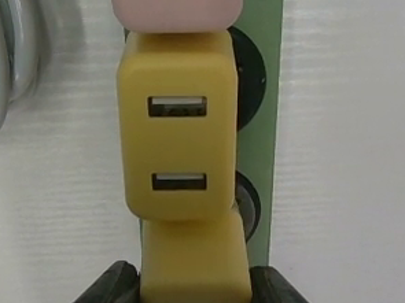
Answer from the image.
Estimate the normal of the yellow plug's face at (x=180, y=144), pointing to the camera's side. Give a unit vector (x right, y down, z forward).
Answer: (0.02, 0.40, -0.91)
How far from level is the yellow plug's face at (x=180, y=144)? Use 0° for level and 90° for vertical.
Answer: 2°
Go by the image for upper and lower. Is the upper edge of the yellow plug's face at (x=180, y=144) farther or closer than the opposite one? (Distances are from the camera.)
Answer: Closer
